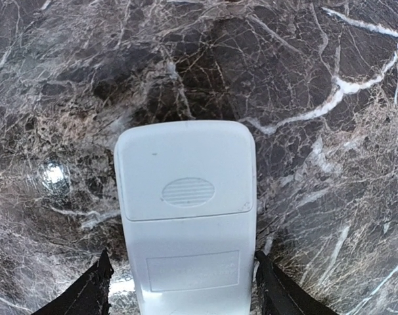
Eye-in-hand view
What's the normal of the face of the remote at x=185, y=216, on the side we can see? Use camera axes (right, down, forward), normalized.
(0.11, 0.08, -0.99)
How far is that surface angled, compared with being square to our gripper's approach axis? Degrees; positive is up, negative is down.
21
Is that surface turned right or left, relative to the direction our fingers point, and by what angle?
Right by 2°.
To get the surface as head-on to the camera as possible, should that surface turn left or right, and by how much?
Turn it left by 3°.
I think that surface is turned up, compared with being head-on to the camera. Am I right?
No.
